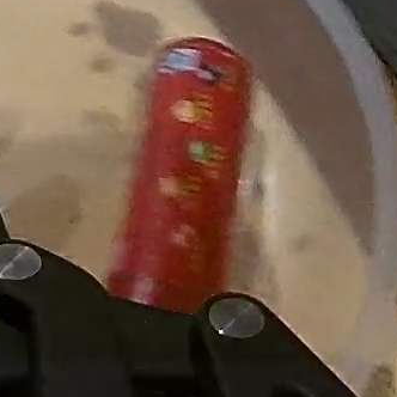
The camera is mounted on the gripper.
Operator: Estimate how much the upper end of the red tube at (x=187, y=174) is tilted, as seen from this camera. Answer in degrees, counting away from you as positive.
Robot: 30
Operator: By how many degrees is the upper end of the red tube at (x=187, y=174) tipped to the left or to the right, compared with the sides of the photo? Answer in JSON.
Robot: {"direction": "right", "degrees": 7}
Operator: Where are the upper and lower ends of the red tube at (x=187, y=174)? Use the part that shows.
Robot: (x=200, y=37) and (x=164, y=310)
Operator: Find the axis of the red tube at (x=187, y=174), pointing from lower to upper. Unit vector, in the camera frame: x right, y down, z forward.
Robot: x=0.08, y=-0.89, z=0.45
